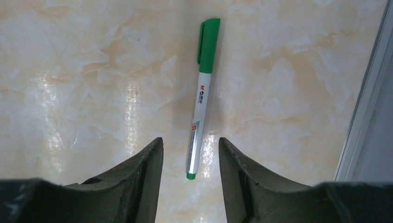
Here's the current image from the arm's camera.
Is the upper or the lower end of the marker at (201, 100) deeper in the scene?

The lower end.

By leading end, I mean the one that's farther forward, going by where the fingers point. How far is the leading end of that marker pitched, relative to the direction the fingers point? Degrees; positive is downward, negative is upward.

-57

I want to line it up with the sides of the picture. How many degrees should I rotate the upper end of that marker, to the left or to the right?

Turn it to the left by 7 degrees.

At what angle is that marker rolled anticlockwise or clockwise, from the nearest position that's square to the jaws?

Clockwise by 8 degrees.

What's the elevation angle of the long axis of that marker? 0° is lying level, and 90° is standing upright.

1 degree.

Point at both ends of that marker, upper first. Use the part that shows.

(211, 17) and (190, 179)

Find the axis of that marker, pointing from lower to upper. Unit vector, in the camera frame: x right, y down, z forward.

x=0.12, y=-0.95, z=-0.27

